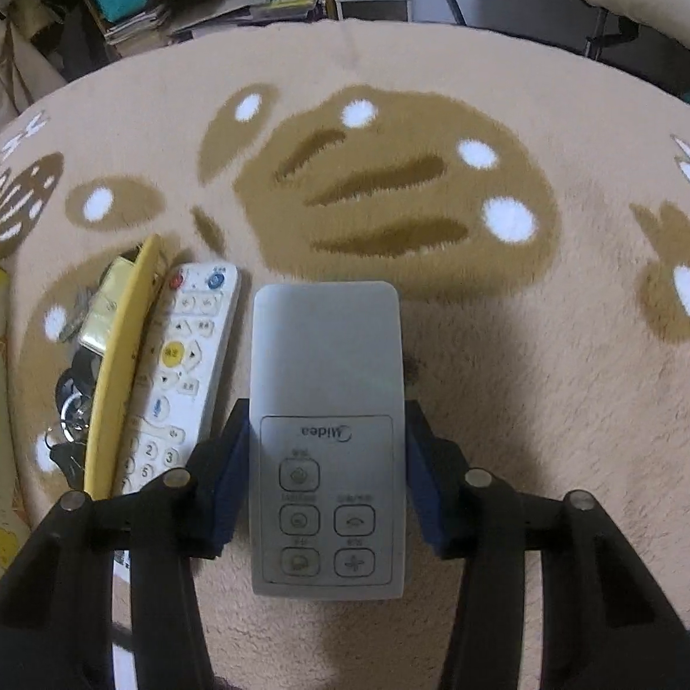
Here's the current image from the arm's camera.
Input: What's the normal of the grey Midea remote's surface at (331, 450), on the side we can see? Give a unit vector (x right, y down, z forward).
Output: [-0.01, -0.25, -0.97]
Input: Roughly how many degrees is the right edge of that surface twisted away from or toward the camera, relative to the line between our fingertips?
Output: toward by 4°
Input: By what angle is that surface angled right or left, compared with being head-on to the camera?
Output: left by 3°
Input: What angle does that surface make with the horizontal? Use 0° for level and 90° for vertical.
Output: 5°
